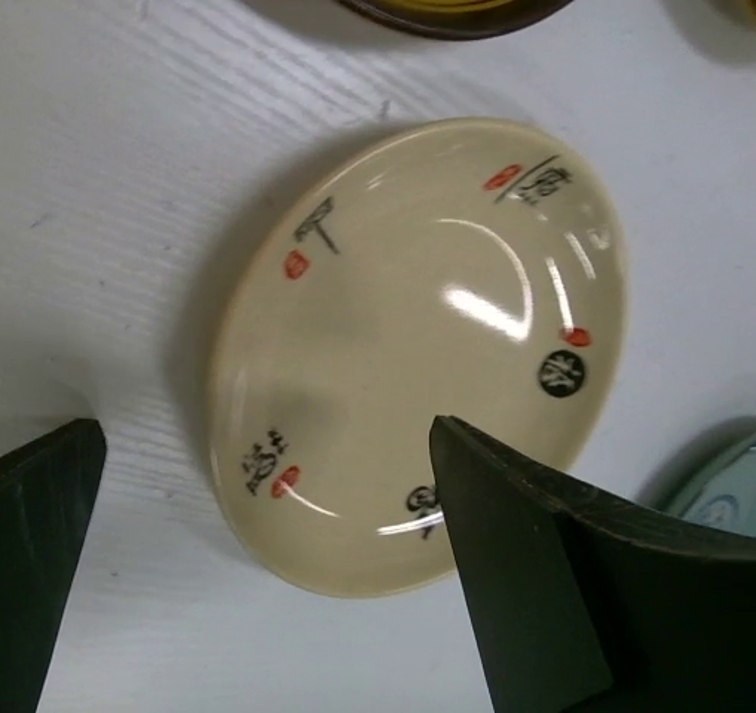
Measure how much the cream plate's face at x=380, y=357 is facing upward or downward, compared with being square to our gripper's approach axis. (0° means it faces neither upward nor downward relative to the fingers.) 28 degrees up.
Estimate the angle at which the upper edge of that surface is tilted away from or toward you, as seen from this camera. 24 degrees toward.
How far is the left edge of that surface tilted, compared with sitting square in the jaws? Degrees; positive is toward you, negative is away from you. 24
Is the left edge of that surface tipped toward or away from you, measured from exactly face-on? Toward.
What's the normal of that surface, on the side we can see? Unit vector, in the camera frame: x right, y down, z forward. [0.54, 0.34, -0.77]
